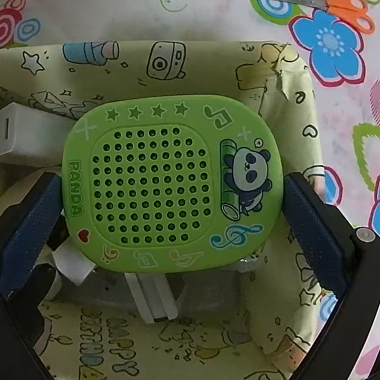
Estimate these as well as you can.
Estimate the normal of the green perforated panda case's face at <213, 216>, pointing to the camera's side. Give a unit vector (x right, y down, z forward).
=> [0.04, 0.04, -1.00]
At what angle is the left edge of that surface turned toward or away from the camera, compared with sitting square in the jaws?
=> away by 1 degree
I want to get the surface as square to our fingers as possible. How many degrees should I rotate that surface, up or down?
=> turn it down by 31 degrees
